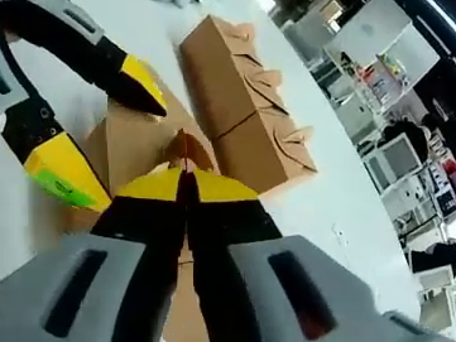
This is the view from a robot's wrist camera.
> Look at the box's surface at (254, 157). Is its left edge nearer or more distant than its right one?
more distant
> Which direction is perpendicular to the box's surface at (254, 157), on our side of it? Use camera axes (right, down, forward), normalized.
(-0.63, 0.01, -0.78)
